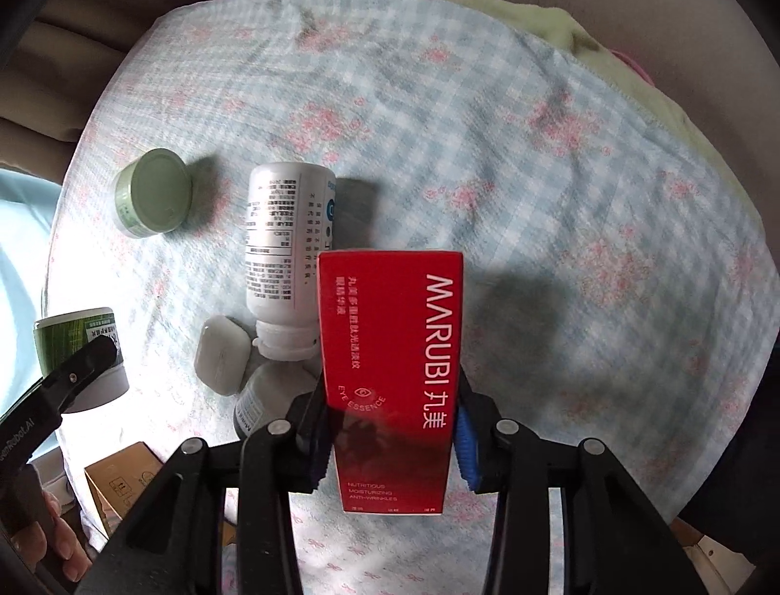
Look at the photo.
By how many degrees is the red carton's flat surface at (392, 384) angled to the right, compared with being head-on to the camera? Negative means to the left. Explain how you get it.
Normal (right, down, forward): x=-0.06, y=0.16, z=-0.98
Result: -3
